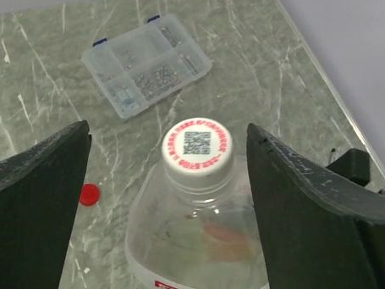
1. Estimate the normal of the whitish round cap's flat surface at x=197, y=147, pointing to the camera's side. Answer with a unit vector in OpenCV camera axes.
[-0.09, -0.46, -0.88]
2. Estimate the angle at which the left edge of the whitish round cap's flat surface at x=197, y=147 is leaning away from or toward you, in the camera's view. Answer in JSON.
{"direction": "away", "degrees": 5}
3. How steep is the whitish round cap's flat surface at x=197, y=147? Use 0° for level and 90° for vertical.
26 degrees
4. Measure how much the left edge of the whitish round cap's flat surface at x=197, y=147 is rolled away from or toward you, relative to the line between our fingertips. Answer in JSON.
{"direction": "away", "degrees": 7}
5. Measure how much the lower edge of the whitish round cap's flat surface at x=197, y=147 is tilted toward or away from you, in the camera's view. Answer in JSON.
{"direction": "toward", "degrees": 27}
